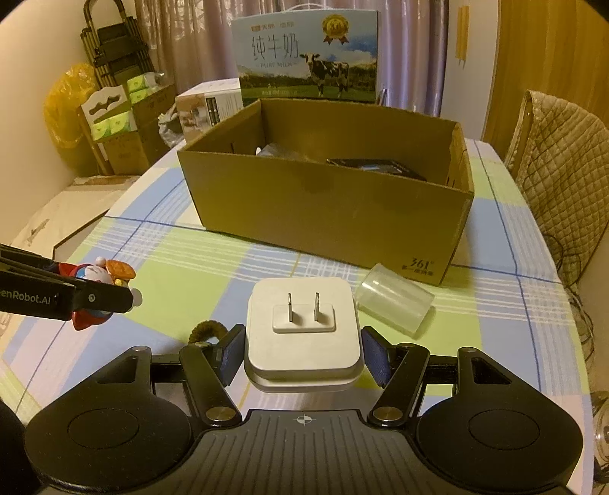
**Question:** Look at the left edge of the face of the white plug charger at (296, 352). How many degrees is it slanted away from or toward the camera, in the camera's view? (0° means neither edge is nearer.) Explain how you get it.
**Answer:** Normal (right, down, forward): [0.00, -0.76, -0.65]
Result: Away by 1 deg

